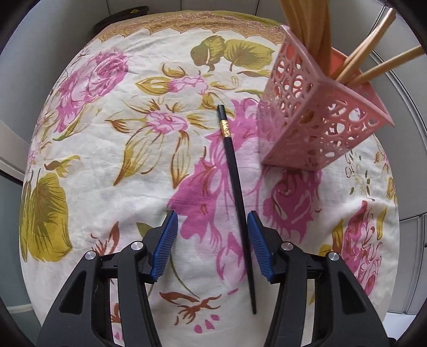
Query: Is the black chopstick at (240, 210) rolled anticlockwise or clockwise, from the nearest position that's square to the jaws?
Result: Anticlockwise
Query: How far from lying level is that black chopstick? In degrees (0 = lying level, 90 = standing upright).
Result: 0°
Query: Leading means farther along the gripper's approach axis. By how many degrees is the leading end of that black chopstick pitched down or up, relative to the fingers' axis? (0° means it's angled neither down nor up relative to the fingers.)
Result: 57° up
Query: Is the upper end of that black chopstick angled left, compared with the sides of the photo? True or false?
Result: True
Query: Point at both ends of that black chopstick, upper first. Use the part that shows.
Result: (219, 104) and (254, 314)
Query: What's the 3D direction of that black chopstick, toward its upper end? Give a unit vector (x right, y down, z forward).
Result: [-0.14, -0.94, 0.31]
